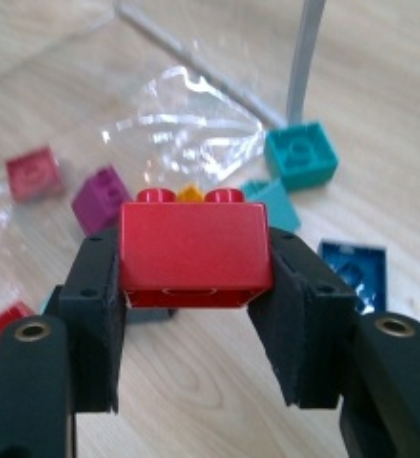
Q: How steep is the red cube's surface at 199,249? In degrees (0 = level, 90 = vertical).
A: 15 degrees.
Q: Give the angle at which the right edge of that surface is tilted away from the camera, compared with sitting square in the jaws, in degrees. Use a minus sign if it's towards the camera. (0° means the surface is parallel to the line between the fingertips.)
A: -2
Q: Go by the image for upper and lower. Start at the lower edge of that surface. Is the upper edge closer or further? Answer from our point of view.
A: Further.
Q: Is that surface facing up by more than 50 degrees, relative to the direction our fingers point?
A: No.
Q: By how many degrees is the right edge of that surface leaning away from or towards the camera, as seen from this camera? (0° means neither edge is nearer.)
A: Away by 5 degrees.
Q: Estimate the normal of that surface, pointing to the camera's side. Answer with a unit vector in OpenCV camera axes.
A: (0.11, -0.28, -0.95)
